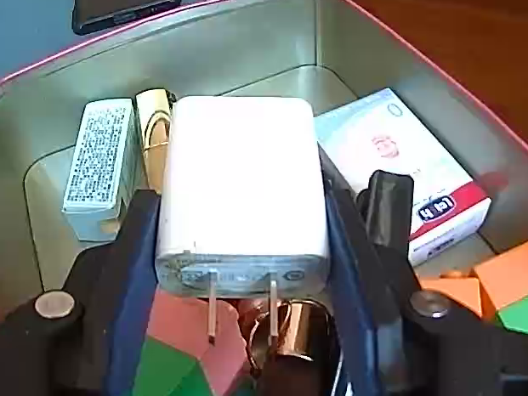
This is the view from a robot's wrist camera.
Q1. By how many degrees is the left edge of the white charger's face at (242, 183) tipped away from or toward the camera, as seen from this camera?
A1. 1° toward

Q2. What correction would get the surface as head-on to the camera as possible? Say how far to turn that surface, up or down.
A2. turn it 36° down

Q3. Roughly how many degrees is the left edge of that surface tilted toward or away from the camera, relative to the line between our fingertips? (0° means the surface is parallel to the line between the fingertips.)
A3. 0°

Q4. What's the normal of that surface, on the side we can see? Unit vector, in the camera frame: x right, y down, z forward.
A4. [0.04, -0.57, -0.82]

